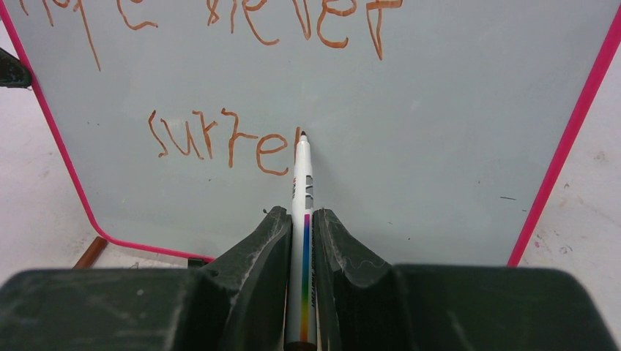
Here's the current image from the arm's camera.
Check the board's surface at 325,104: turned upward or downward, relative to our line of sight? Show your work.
Normal (right, down, forward): [-0.20, 0.48, -0.85]
Result: Downward.
